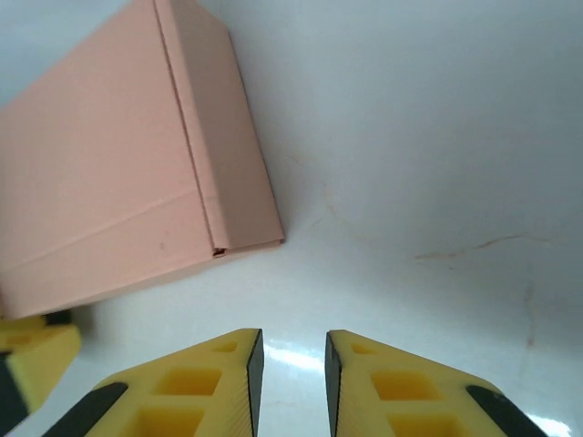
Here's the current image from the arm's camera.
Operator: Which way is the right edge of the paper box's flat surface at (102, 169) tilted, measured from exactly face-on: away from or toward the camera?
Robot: Toward.
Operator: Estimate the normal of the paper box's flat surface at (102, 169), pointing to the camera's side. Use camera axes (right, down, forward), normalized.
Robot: [-0.46, 0.04, -0.89]
